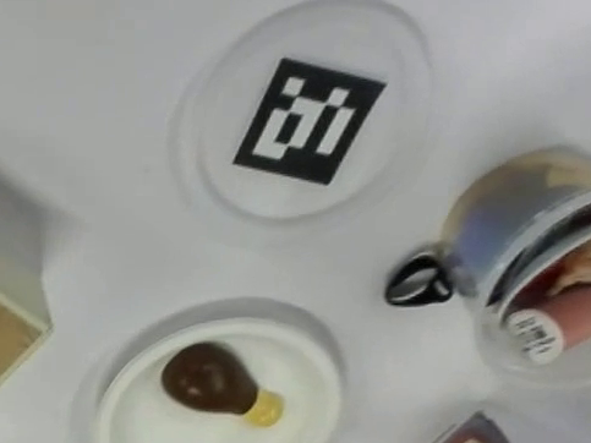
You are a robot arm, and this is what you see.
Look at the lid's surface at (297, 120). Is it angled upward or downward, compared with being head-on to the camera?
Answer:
downward
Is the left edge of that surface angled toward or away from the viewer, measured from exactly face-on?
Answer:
toward the viewer
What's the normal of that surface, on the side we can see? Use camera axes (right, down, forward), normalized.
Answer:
[0.31, 0.46, -0.83]
